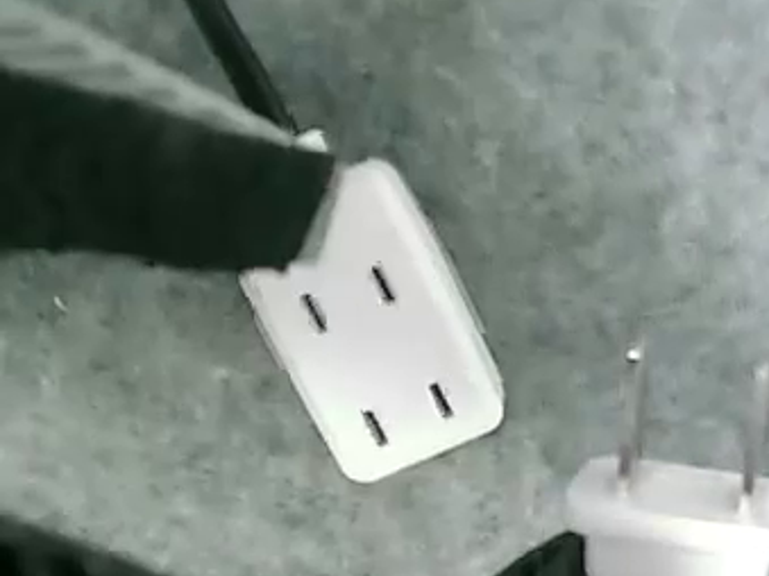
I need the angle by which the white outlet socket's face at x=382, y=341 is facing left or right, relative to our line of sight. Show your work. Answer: Normal (right, down, forward): [-0.10, 0.16, -0.98]
Result: 6° left
